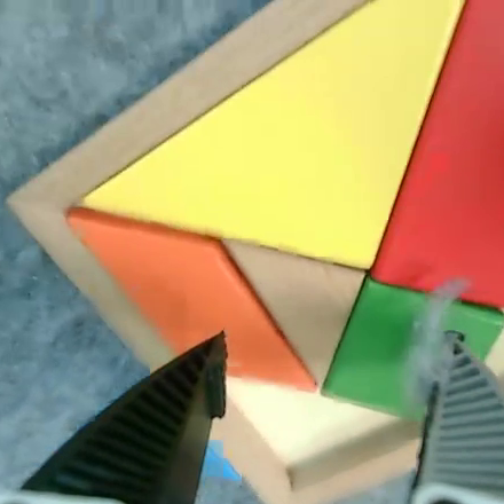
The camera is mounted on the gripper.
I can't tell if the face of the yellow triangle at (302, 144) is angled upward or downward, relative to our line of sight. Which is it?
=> downward
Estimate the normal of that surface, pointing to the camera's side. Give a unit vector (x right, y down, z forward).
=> [-0.07, 0.39, -0.92]
